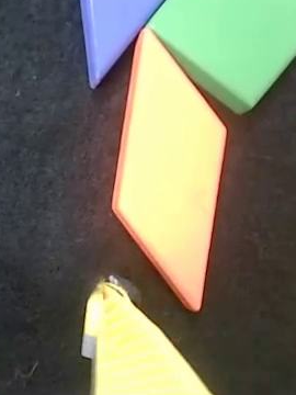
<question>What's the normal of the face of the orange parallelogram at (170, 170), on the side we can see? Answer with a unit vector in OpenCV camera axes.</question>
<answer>(0.34, -0.08, -0.94)</answer>
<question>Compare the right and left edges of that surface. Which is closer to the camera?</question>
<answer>left</answer>
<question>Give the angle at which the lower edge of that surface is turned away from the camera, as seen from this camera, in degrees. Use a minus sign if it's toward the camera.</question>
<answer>-8</answer>
